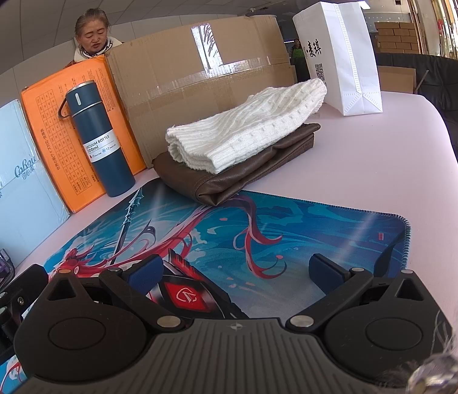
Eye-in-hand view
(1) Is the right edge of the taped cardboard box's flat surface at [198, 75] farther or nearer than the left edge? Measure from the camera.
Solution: farther
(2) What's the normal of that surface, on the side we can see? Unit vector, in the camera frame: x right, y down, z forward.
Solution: (0.39, 0.34, -0.85)
